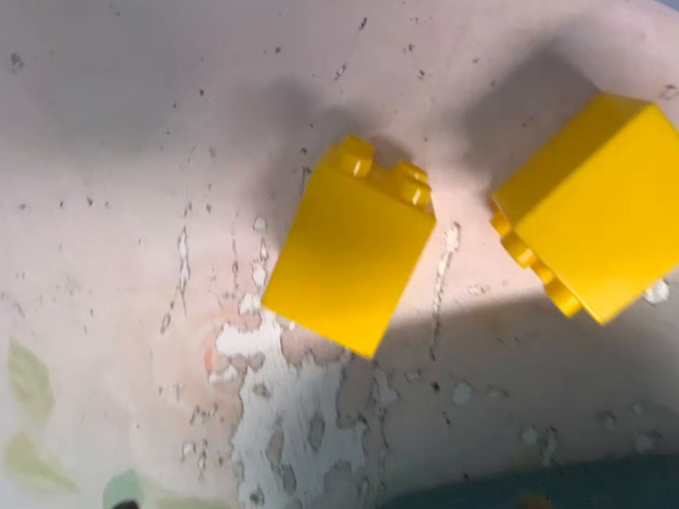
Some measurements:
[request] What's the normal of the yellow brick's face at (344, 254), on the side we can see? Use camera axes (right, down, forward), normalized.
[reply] (-0.05, 0.27, -0.96)
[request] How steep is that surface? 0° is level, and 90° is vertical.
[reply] 6°
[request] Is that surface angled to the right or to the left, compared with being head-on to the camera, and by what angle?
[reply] to the left by 2°
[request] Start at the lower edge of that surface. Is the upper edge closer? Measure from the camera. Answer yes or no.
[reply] yes
